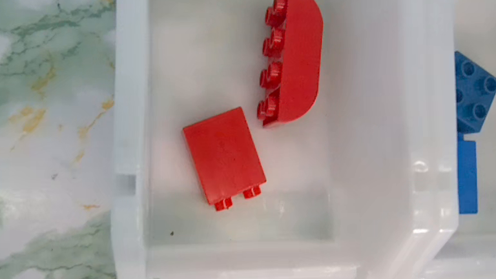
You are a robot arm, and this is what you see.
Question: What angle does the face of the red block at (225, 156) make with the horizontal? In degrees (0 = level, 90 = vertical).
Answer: 2°

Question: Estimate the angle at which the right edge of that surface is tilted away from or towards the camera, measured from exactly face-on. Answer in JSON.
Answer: {"direction": "away", "degrees": 7}

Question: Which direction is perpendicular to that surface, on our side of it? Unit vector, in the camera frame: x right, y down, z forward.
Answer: (0.18, -0.07, -0.98)

